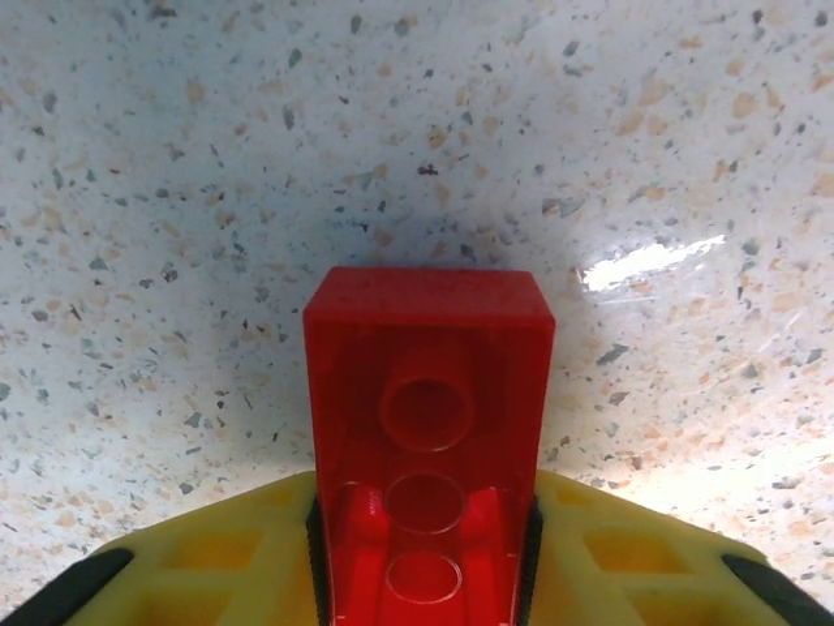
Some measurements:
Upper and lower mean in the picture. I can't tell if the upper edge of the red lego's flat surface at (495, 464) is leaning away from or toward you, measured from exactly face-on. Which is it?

toward me

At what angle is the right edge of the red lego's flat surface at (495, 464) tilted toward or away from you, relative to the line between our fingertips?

0°

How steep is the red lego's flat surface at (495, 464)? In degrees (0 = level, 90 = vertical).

4°

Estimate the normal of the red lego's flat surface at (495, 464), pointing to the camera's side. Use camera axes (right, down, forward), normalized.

[-0.01, 0.34, -0.94]

